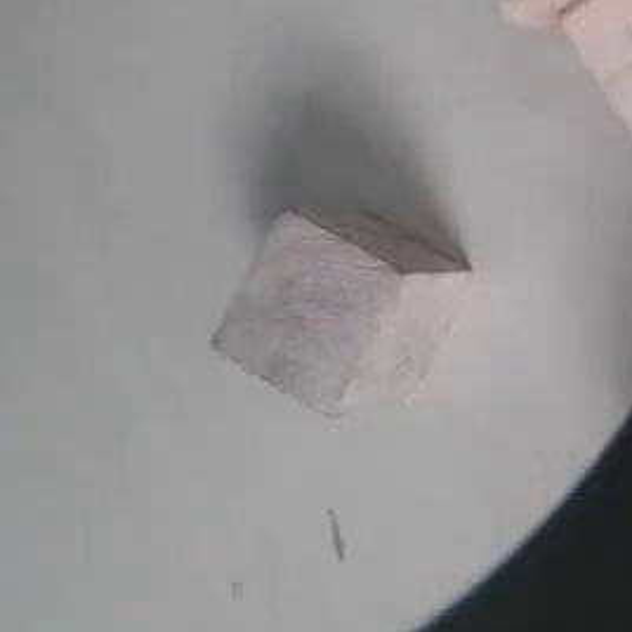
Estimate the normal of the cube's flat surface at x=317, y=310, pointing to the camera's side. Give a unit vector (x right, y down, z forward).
(-0.51, 0.03, -0.86)
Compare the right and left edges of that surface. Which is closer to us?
the right edge
